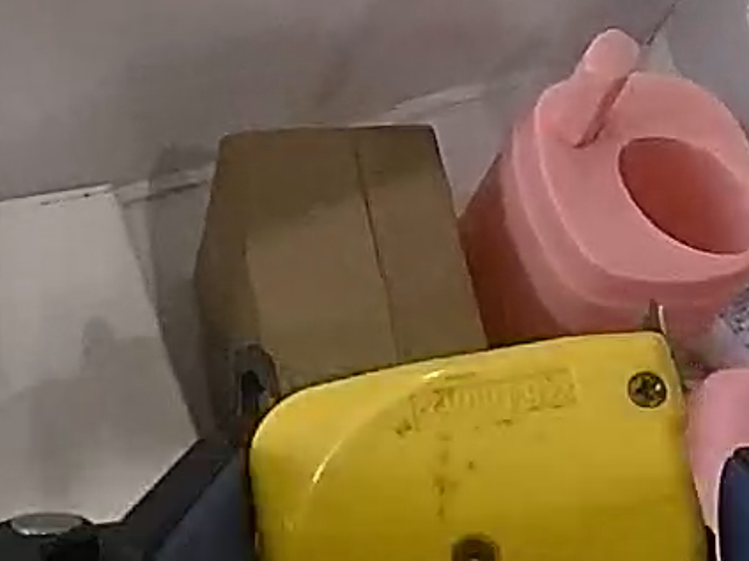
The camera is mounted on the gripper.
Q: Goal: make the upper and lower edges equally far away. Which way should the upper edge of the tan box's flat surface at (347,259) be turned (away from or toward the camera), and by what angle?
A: Turn it 30 deg toward the camera.
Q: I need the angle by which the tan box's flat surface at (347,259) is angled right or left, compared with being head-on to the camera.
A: 14 deg right.
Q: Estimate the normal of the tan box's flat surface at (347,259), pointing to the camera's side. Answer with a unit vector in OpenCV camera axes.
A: x=0.22, y=-0.47, z=-0.85
